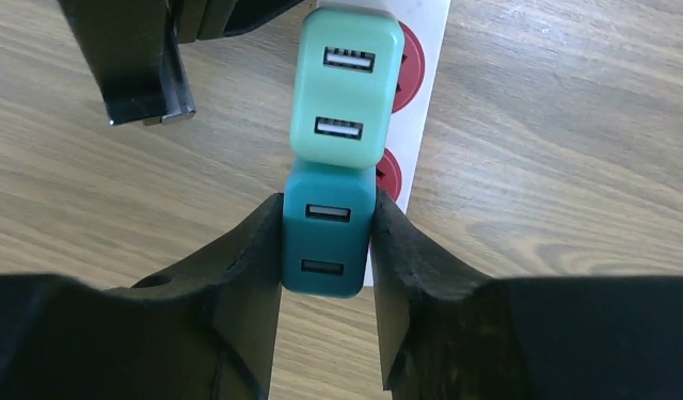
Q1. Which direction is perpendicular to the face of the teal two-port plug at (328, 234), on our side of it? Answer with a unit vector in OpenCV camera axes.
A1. [-0.07, 0.39, -0.92]

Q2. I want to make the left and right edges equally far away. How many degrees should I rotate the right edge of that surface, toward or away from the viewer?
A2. turn it away from the viewer by 7 degrees

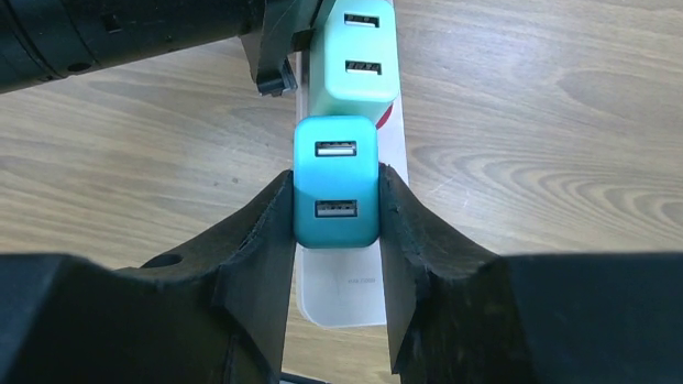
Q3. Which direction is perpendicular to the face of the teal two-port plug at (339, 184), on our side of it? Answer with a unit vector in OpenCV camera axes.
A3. [-0.04, 0.13, -0.99]

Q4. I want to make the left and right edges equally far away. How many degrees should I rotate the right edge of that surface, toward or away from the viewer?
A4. turn it away from the viewer by 3 degrees

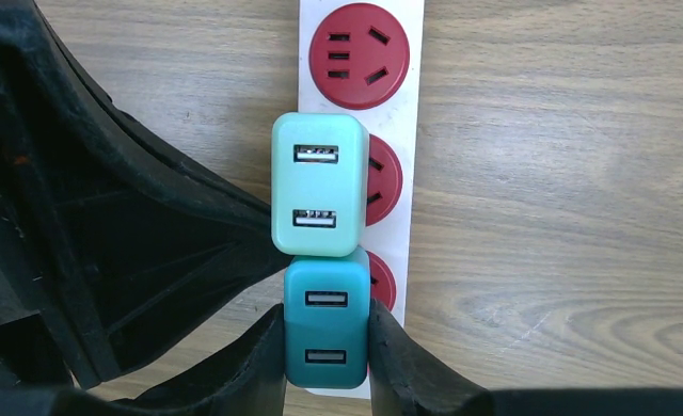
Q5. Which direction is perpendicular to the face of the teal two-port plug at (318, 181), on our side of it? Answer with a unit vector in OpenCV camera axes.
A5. [-0.09, 0.05, -0.99]

